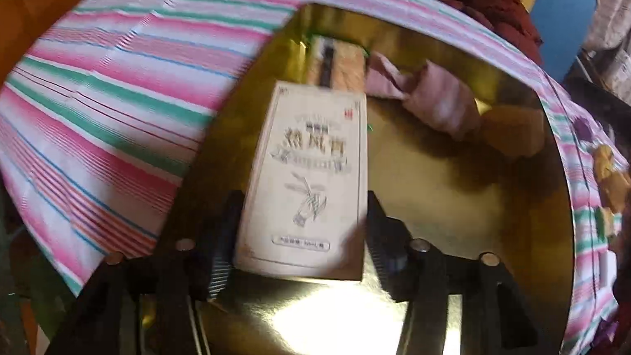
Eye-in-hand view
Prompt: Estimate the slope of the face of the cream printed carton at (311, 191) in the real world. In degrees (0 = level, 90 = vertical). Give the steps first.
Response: Normal (right, down, forward): (0.13, -0.39, -0.91)
Up: (0.14, -0.38, -0.91)
Result: 1 degree

